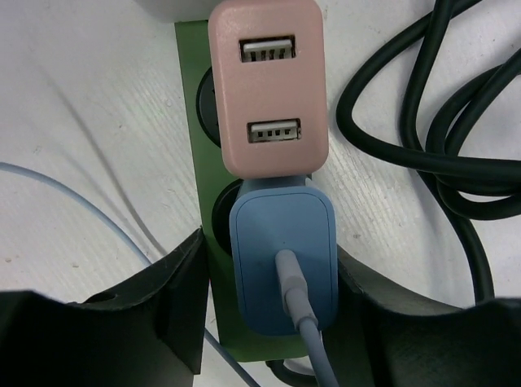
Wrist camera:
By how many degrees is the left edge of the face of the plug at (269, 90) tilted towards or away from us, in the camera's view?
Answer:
1° away from us
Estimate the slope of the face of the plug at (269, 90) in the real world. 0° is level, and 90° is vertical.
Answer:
2°
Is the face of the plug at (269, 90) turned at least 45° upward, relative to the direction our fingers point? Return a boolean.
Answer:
false
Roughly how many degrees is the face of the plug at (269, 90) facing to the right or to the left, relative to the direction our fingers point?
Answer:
1° to the left
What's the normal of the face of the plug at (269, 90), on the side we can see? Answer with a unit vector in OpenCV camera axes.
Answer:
x=-0.04, y=0.25, z=-0.97
